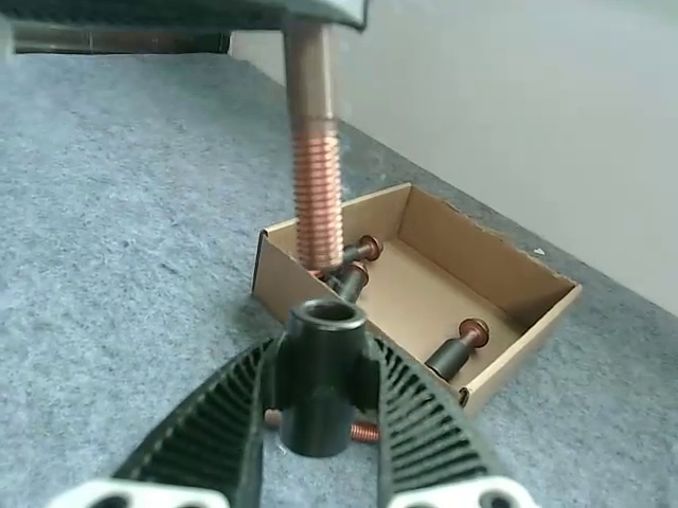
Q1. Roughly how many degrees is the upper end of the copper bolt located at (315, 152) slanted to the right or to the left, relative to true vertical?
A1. 15 degrees left

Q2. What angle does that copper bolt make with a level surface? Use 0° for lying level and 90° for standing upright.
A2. 64 degrees

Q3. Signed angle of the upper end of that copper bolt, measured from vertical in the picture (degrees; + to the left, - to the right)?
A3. 3

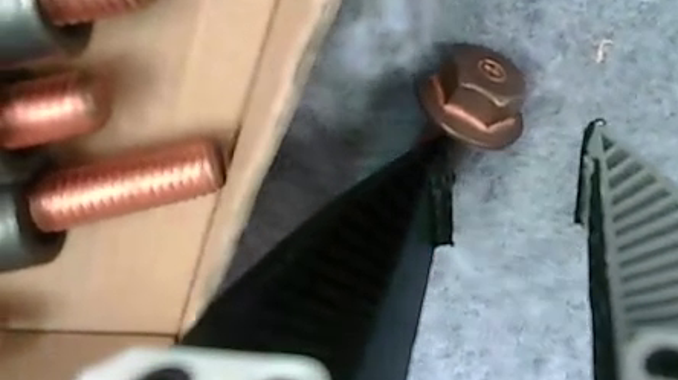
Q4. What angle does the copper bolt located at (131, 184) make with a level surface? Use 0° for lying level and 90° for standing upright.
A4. 5 degrees

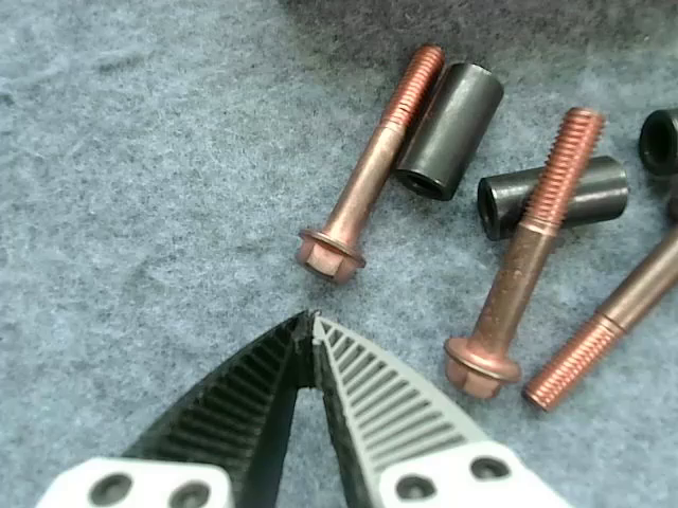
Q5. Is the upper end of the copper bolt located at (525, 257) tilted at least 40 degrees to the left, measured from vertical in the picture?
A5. No

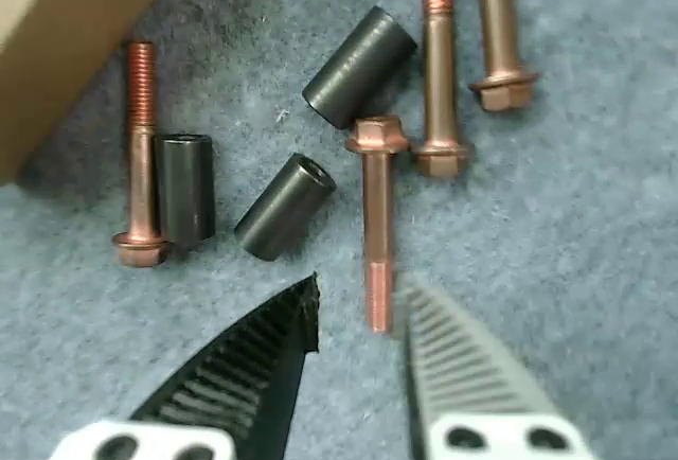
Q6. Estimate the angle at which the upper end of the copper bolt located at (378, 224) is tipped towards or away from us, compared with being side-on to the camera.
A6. 23 degrees towards

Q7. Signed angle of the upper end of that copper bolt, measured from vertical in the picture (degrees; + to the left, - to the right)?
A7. 1

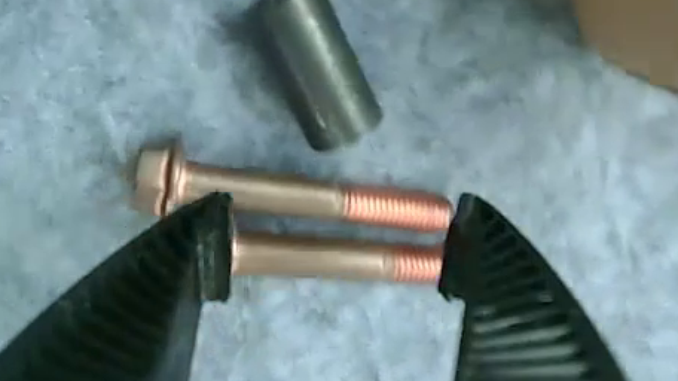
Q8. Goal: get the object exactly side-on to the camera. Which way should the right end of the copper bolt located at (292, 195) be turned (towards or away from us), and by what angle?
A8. Turn it 14 degrees towards us

